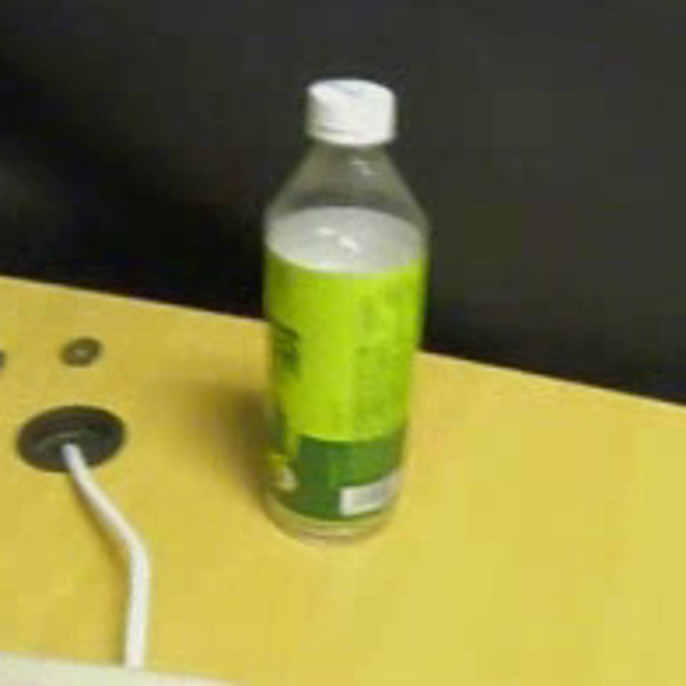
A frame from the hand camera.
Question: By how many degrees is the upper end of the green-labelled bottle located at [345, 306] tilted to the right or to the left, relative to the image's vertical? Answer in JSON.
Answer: {"direction": "right", "degrees": 1}

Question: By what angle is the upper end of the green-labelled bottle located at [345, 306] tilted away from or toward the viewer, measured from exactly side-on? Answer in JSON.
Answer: {"direction": "toward", "degrees": 19}

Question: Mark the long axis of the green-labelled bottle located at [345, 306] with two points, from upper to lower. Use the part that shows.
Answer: [347, 78] and [336, 533]

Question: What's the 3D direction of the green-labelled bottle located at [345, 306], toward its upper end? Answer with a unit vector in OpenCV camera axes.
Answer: x=0.03, y=-0.94, z=-0.35

